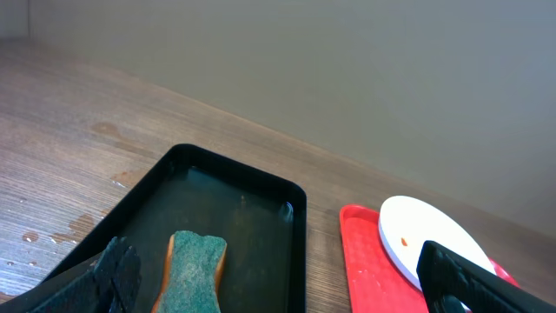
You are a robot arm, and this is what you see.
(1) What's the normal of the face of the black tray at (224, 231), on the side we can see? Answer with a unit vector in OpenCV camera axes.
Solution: [0.35, -0.81, -0.47]
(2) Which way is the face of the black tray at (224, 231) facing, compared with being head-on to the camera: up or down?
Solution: up
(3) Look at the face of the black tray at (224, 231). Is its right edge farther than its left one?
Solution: yep
